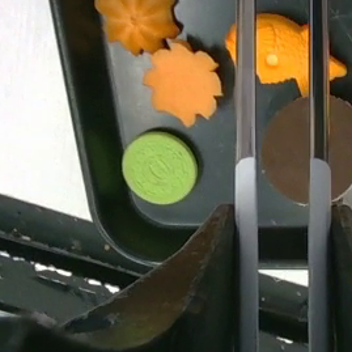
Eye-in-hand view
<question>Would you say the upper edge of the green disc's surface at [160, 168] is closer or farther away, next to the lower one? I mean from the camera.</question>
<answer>Closer</answer>
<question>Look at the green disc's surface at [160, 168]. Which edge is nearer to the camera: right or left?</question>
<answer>The right edge</answer>
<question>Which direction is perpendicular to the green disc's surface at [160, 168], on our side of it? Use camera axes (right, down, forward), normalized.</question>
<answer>x=-0.28, y=0.37, z=-0.89</answer>
